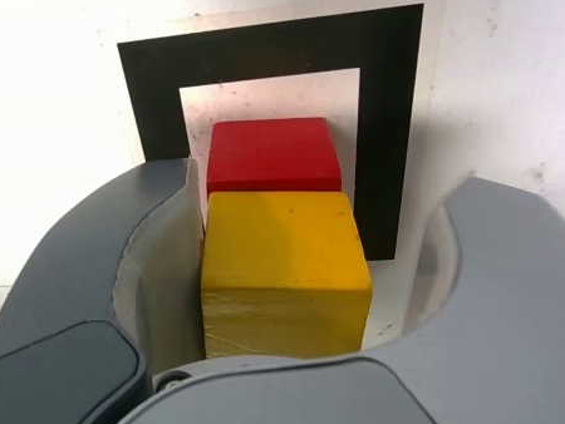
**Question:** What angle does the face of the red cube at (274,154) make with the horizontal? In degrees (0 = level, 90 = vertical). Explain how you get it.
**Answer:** Normal (right, down, forward): [0.01, -0.79, -0.61]
Up: [0.06, 0.61, -0.79]
Result: 90°

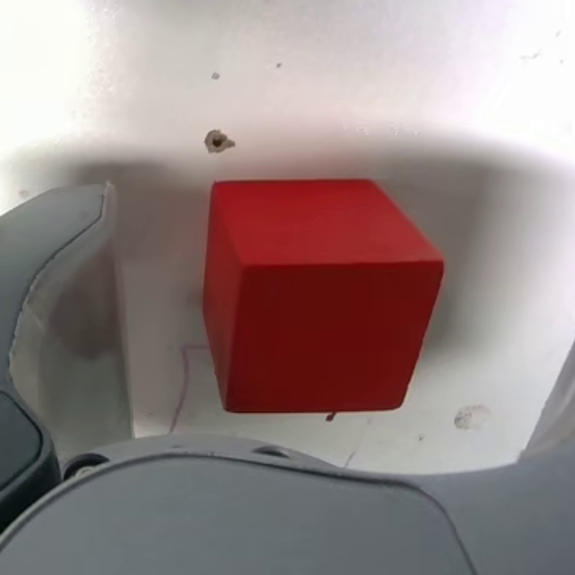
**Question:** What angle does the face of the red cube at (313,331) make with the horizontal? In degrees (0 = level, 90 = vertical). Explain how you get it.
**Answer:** Normal (right, down, forward): [0.24, 0.52, -0.82]
Up: [0.24, 0.56, -0.79]
Result: 3°

